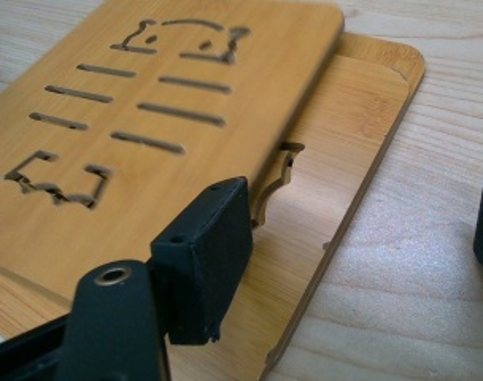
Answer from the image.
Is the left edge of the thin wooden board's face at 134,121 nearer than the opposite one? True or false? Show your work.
Normal (right, down, forward): x=-0.35, y=-0.48, z=-0.80
Result: false
